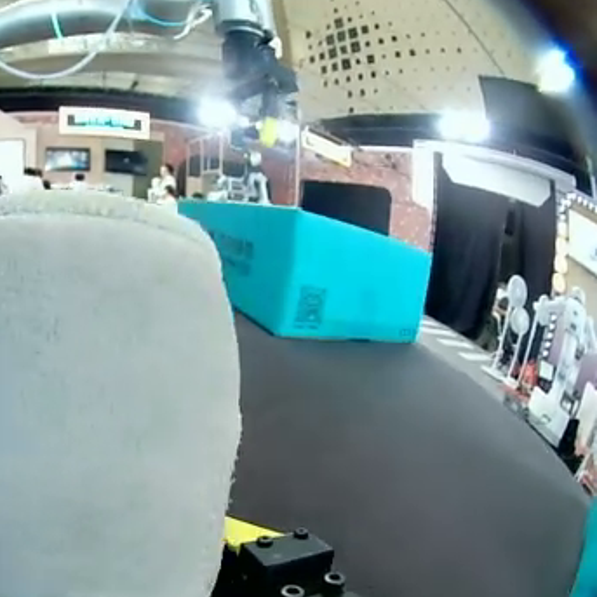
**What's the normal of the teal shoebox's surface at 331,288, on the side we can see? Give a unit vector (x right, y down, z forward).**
(0.60, 0.28, -0.75)

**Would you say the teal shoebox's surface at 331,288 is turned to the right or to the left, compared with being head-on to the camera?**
Right

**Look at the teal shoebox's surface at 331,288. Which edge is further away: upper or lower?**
Lower

